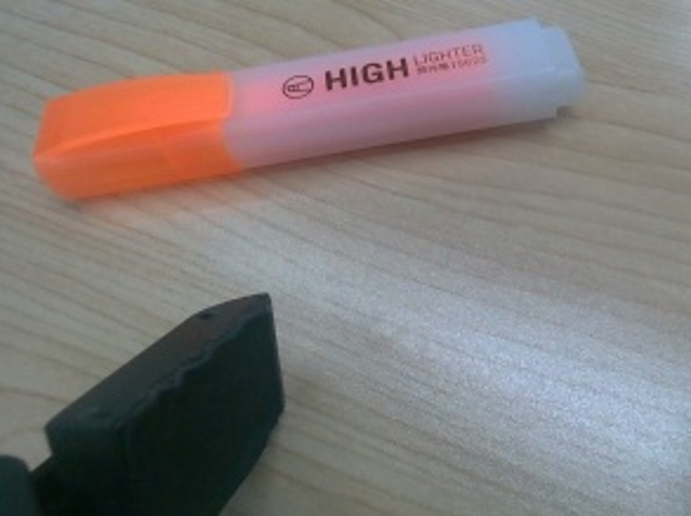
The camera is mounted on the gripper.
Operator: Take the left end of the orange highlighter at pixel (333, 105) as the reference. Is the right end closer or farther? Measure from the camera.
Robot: closer
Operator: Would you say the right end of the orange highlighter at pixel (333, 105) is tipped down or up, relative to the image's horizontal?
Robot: up
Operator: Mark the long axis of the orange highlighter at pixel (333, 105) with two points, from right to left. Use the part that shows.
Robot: (580, 62) and (30, 158)
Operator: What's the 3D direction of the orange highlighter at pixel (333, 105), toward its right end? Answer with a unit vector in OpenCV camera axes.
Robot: (0.97, -0.21, -0.16)
